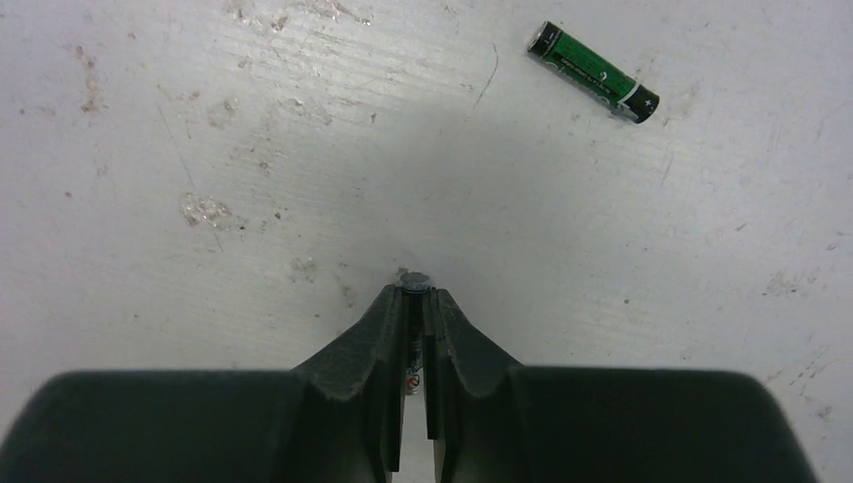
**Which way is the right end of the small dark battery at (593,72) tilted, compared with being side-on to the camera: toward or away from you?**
away from me

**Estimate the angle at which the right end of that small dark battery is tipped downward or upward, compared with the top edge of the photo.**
downward by 36°

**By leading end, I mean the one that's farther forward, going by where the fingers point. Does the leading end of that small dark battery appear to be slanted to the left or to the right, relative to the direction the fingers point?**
to the left

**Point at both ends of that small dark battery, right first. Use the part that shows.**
(651,114) and (537,32)

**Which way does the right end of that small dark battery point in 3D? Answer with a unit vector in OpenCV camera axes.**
[0.85, 0.51, 0.16]

